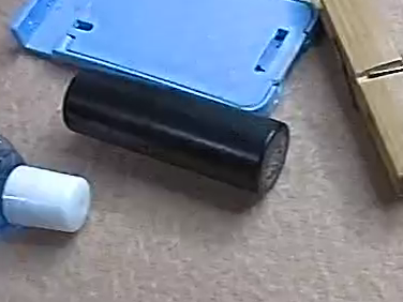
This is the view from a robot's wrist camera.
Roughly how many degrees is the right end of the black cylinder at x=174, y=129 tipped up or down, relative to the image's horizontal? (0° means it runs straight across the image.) 19 deg down
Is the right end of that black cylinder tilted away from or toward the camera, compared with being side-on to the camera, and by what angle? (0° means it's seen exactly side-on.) 26 deg toward
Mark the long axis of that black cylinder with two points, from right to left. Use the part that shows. x=283, y=169 and x=64, y=92
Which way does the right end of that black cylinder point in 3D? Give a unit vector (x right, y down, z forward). x=0.87, y=0.32, z=-0.39
